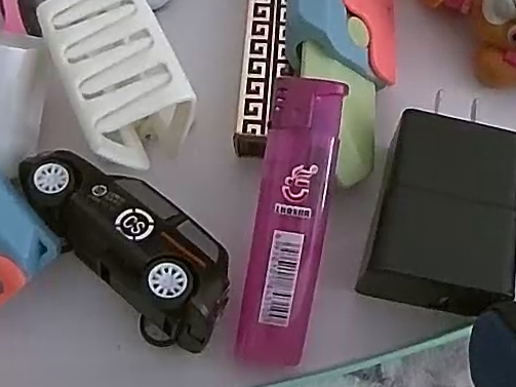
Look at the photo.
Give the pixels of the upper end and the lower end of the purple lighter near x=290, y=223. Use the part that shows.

x=312, y=77 and x=265, y=367

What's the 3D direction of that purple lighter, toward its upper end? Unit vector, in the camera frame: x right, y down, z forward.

(0.15, -0.99, -0.07)

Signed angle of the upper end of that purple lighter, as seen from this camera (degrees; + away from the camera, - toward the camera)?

-6

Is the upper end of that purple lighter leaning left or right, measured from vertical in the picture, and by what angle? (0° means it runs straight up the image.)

9 degrees right

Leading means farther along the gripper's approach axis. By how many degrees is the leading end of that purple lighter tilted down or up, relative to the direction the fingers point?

73 degrees up

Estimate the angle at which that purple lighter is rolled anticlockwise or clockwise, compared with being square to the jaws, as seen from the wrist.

9 degrees clockwise

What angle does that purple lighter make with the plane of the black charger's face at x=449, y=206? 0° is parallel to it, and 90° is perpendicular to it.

26 degrees

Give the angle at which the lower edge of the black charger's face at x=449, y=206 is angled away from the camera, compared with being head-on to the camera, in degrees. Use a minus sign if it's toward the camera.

-22

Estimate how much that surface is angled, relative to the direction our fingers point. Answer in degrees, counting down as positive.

-44

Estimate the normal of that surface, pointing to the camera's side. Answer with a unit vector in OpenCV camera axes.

(-0.01, -0.39, -0.92)

